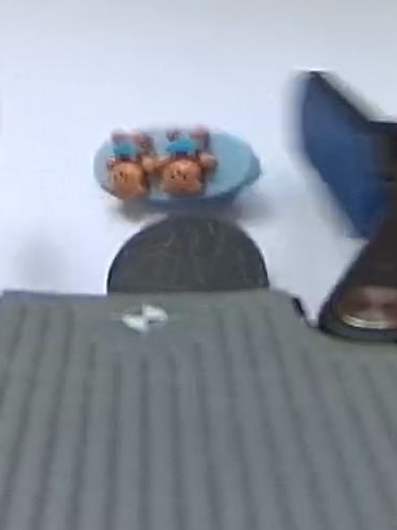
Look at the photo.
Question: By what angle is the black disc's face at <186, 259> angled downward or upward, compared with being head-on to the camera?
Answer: up by 30°

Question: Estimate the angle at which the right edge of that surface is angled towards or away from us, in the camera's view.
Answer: towards by 11°

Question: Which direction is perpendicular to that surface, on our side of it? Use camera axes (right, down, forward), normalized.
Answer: x=-0.16, y=-0.49, z=-0.86

